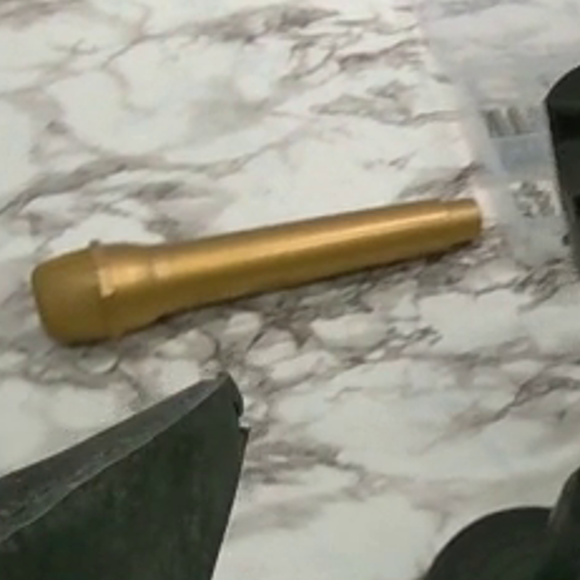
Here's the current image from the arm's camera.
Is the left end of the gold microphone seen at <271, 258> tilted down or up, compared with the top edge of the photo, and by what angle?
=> 11 degrees down
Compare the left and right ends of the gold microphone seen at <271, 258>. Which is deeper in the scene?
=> Right
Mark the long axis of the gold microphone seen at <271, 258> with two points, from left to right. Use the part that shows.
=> <37, 306> and <481, 216>
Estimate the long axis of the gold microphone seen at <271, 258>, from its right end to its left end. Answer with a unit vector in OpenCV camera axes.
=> x=-0.95, y=0.21, z=-0.21
